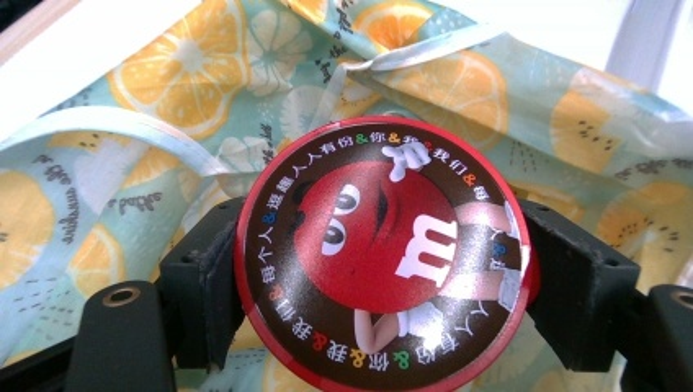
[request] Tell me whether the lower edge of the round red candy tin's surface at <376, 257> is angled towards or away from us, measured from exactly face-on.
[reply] towards
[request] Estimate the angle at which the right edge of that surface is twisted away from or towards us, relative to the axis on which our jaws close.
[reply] 2 degrees towards
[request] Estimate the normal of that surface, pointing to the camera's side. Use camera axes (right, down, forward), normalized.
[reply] x=-0.04, y=-0.33, z=-0.94
